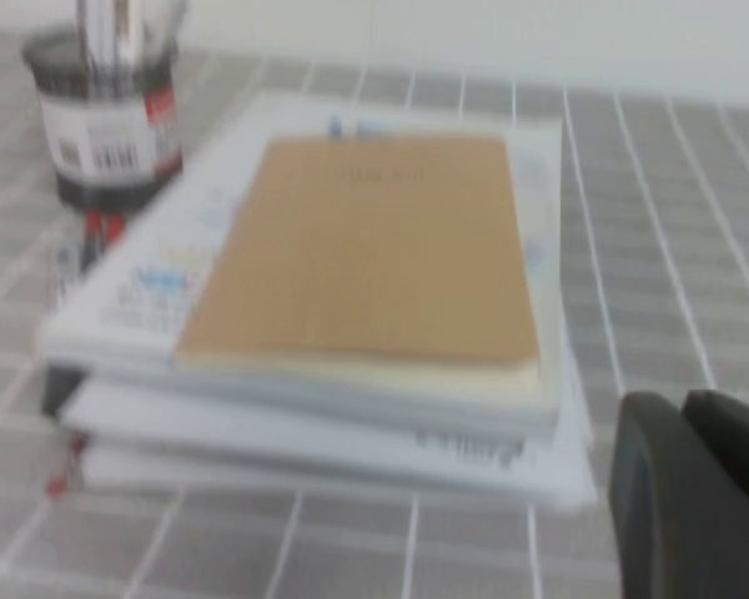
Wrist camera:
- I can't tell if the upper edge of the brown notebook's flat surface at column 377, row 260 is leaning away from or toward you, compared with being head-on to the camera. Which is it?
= Away
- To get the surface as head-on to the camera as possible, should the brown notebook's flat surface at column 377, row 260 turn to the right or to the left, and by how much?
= Turn it 1° left
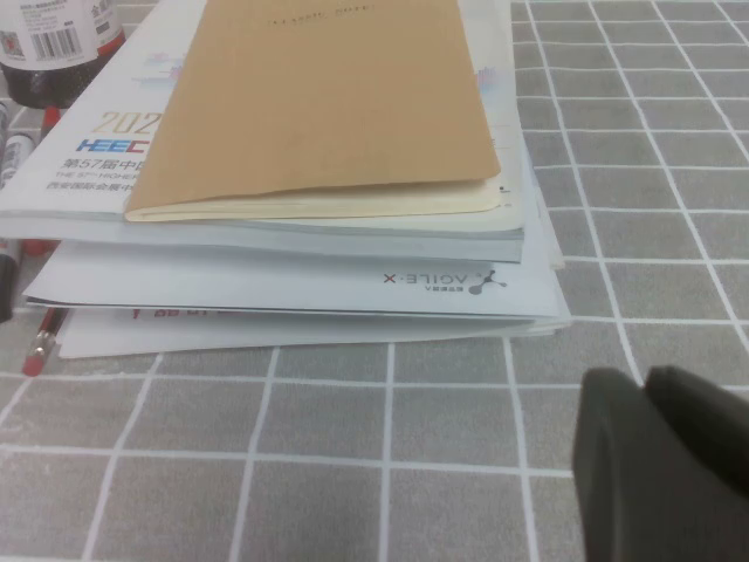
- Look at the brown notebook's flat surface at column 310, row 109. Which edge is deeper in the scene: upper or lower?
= Upper
